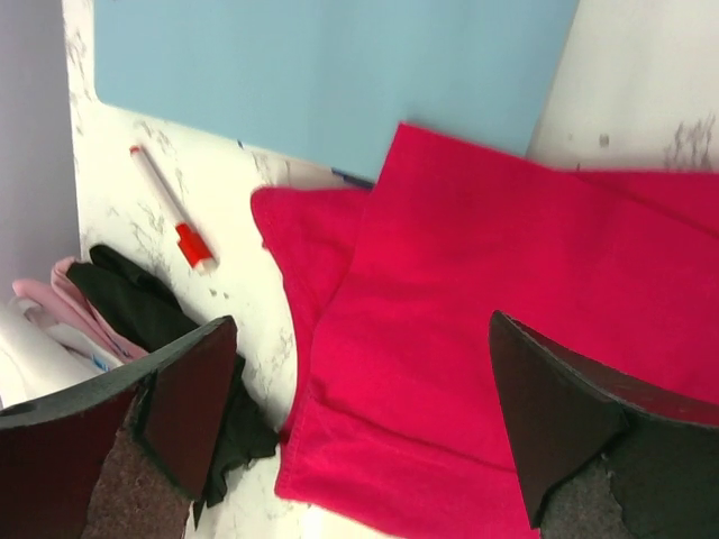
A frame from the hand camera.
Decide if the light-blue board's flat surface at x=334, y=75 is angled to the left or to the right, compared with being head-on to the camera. Left
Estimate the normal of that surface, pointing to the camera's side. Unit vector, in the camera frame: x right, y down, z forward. [-0.49, 0.21, -0.85]
